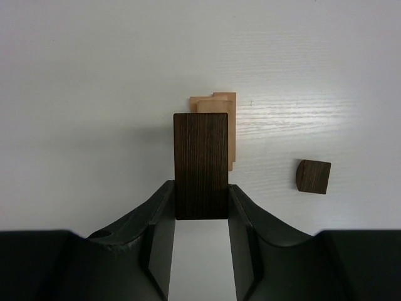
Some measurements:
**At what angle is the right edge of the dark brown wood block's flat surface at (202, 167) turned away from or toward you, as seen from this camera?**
0°

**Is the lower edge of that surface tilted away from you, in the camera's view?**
yes

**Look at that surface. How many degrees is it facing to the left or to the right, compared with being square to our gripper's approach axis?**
0°

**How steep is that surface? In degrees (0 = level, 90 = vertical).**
3°

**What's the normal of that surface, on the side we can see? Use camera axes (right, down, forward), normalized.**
(-0.01, 0.10, -0.99)

